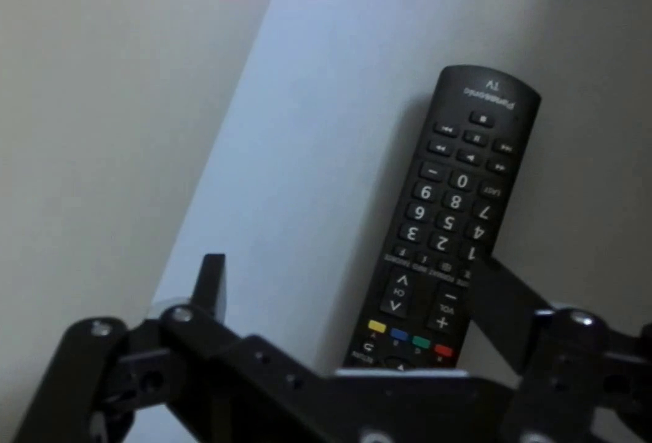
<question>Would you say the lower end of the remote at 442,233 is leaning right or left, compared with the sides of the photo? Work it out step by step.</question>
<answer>Ends: lower 387,384; upper 501,70
Result: left</answer>
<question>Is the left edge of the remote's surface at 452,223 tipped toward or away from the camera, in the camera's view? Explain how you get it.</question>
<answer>Normal (right, down, forward): [0.09, -0.10, -0.99]
Result: toward the camera</answer>
